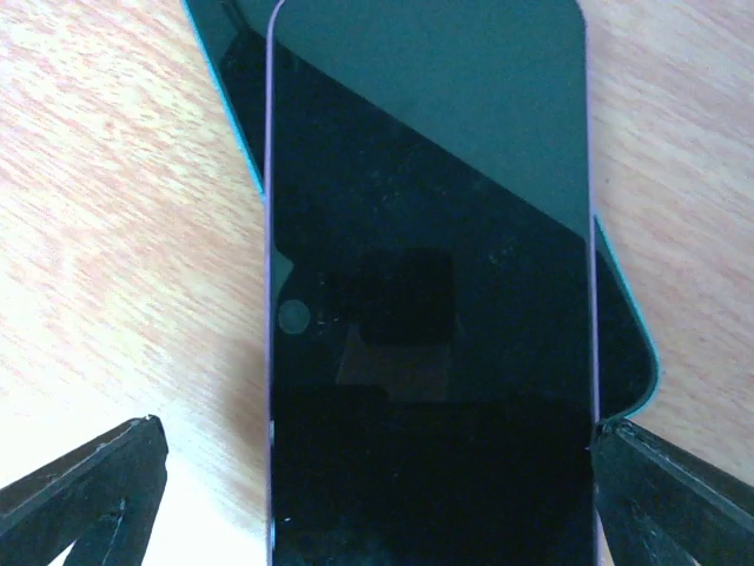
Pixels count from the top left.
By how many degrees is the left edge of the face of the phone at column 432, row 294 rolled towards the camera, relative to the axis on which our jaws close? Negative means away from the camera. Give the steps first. Normal (right, down, forward): x=0.02, y=-0.06, z=-1.00
Line between the fingertips: x=1.00, y=0.00, z=0.00
Result: 1
